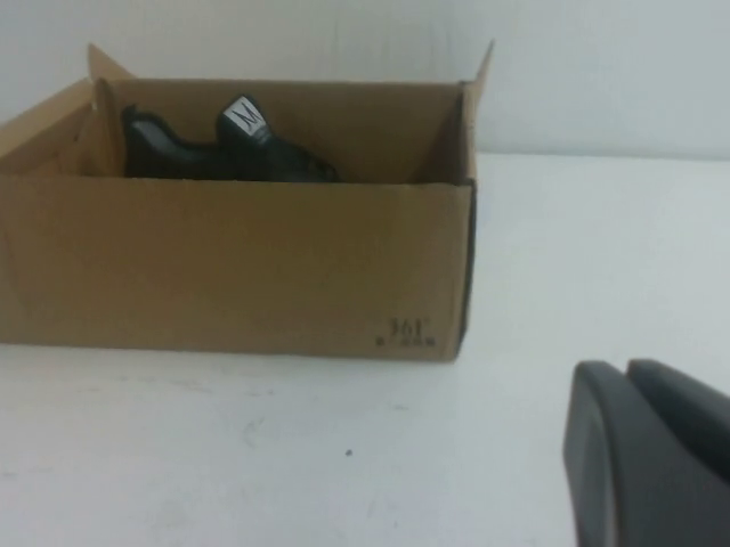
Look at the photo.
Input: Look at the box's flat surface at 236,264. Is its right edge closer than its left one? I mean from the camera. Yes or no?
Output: yes
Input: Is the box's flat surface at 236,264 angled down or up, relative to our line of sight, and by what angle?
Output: down by 32°
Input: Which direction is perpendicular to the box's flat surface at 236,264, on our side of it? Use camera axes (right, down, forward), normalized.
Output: (-0.09, 0.52, -0.85)
